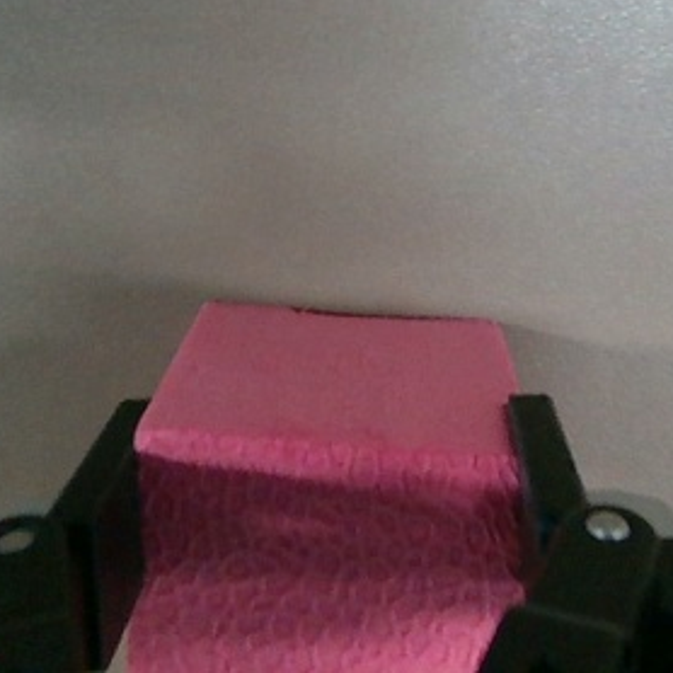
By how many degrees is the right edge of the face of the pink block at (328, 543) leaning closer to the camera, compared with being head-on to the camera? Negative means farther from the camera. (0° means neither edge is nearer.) 5
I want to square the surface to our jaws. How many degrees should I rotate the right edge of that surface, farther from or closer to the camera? Turn it farther from the camera by 1 degree
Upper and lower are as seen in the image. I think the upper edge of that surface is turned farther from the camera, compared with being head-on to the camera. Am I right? No
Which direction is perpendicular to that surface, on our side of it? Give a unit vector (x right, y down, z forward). x=-0.07, y=0.28, z=-0.96
